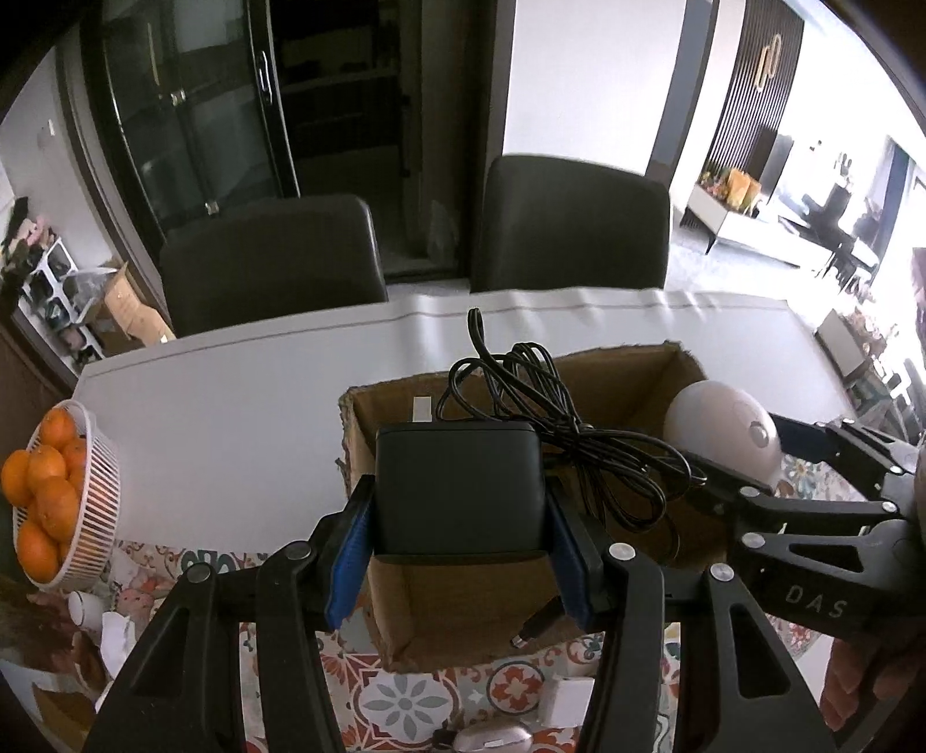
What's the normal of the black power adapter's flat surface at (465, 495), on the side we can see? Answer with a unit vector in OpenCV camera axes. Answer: (0.03, -0.48, -0.88)
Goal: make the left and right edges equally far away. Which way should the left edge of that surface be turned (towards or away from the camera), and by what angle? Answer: turn it away from the camera by 2 degrees
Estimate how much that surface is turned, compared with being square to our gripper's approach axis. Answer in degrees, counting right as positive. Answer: 0
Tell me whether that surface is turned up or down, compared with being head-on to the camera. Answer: up
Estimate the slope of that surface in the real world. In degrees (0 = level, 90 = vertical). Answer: 7 degrees
